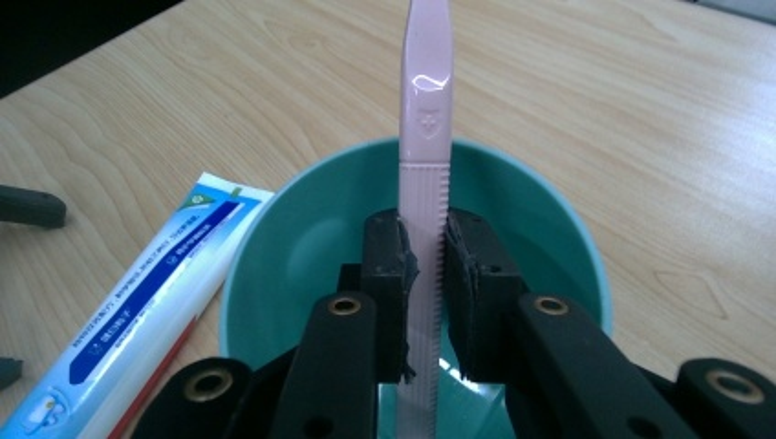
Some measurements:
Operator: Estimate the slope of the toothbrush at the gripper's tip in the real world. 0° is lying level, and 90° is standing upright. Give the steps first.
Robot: Ends: upper [428, 0]; lower [423, 438]
Axis, lower to upper (right, down, forward): (-0.01, -0.97, -0.23)
Up: (-0.12, -0.53, -0.84)
Result: 45°
